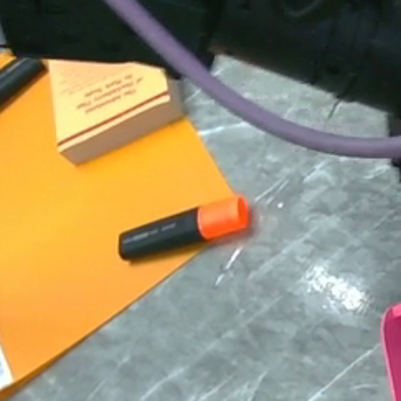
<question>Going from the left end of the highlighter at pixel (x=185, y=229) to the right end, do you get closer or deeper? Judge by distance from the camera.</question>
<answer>Closer</answer>
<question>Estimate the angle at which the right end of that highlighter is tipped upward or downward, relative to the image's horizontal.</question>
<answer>16° up</answer>
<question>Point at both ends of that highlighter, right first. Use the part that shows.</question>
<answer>(x=249, y=211) and (x=117, y=249)</answer>
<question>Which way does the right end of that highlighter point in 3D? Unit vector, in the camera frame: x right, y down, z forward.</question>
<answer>(0.83, -0.28, -0.49)</answer>
